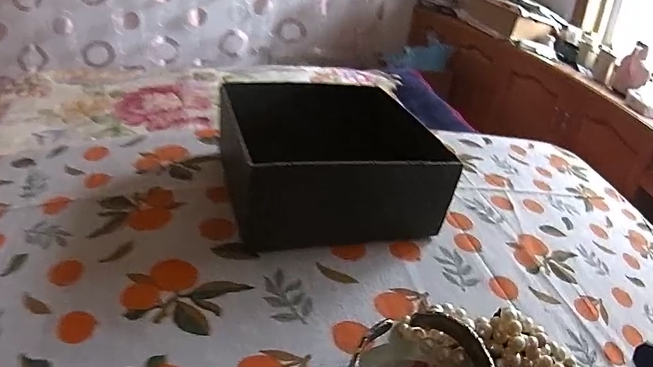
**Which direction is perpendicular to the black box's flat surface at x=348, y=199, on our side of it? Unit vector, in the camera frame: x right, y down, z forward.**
(0.29, 0.55, -0.79)

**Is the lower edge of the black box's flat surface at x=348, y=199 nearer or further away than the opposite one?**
Further away

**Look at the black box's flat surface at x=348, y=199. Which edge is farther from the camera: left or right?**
The right edge

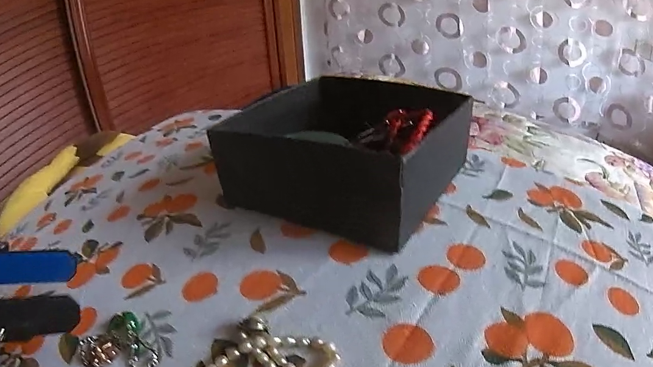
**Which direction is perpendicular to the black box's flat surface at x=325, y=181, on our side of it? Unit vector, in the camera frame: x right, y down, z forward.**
(-0.54, 0.46, -0.70)

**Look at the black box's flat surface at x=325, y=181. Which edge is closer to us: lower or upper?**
The upper edge

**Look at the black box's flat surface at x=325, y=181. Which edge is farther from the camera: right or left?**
The left edge

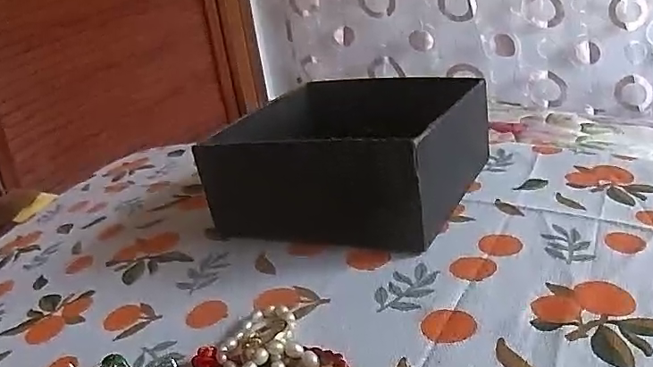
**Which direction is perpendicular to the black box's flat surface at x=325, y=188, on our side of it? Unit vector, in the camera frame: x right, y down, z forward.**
(-0.47, 0.42, -0.78)

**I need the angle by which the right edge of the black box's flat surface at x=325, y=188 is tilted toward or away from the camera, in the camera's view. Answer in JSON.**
{"direction": "toward", "degrees": 31}

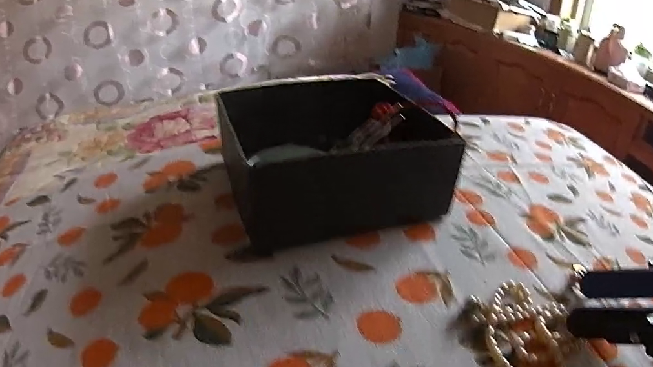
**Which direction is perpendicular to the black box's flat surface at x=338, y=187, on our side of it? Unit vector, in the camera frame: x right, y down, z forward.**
(0.34, 0.51, -0.79)

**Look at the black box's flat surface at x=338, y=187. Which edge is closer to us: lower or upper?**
The upper edge

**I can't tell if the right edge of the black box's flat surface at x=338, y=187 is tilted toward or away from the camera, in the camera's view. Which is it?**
Away

